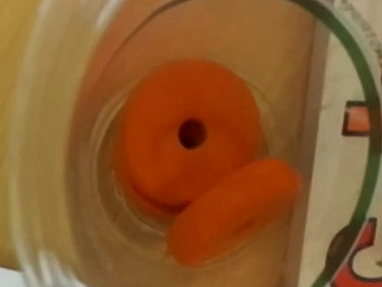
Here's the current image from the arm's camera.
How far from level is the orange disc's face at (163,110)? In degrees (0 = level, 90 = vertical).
1°
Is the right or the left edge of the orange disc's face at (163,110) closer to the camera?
left
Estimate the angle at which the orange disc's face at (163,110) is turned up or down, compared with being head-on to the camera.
5° up
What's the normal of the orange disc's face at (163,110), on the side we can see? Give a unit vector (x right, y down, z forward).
(0.20, -0.04, -0.98)
